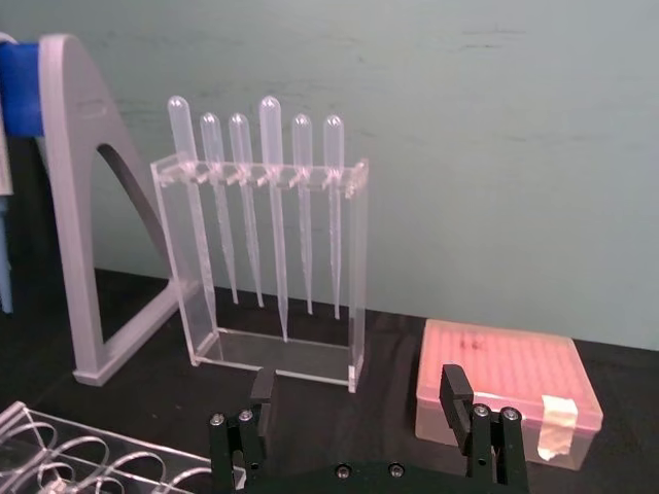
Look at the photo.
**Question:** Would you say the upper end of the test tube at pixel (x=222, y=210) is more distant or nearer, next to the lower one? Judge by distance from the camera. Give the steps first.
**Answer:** Ends: upper (x=208, y=113); lower (x=236, y=303)
Axis, lower to upper (right, down, forward): x=-0.01, y=-0.88, z=-0.47
Result: nearer

